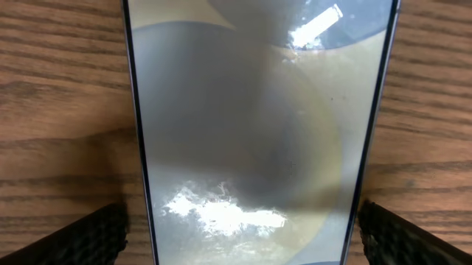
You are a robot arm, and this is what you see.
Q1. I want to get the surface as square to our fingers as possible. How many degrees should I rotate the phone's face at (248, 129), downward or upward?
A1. turn it 9° downward

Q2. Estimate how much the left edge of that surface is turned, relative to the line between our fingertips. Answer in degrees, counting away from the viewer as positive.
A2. 0

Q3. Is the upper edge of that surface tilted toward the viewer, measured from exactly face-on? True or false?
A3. true

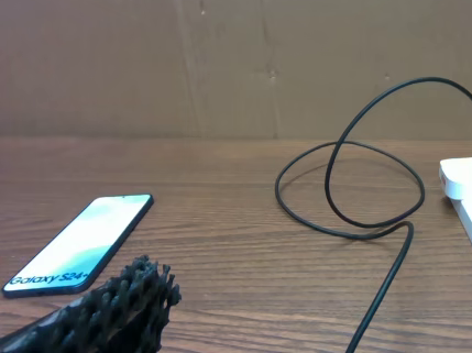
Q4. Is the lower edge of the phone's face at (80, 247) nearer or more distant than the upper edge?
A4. nearer

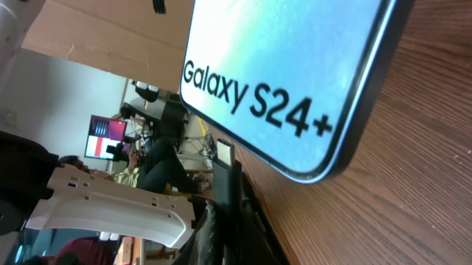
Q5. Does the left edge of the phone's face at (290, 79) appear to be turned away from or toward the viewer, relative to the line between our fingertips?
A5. away from the viewer

